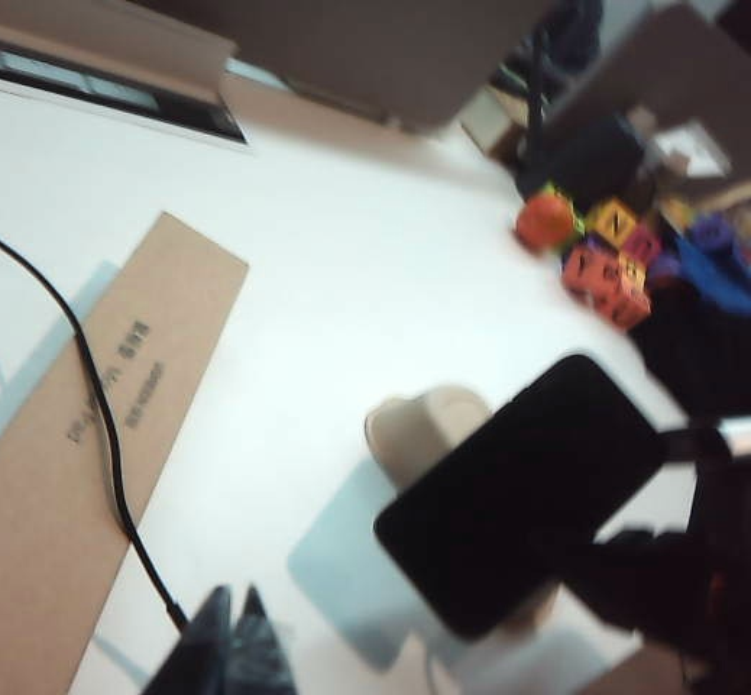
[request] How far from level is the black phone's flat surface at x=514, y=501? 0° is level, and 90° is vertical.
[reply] 38 deg
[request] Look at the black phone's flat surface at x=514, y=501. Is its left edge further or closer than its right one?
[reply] closer
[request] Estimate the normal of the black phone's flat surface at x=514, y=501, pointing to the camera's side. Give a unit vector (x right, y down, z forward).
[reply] x=0.17, y=-0.31, z=-0.93
